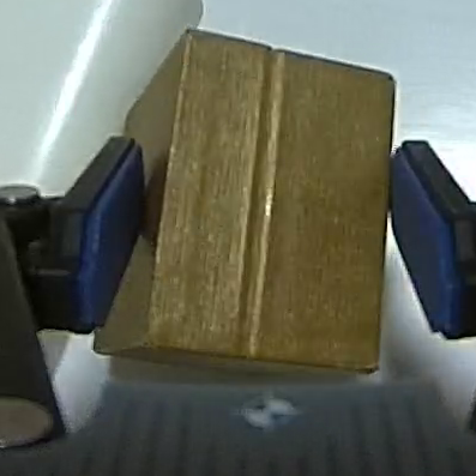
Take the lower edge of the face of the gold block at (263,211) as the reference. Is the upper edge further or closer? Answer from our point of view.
Further.
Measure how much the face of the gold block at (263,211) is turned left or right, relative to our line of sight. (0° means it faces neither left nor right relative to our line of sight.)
Right by 19 degrees.
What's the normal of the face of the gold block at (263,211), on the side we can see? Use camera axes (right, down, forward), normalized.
(0.30, -0.12, -0.95)
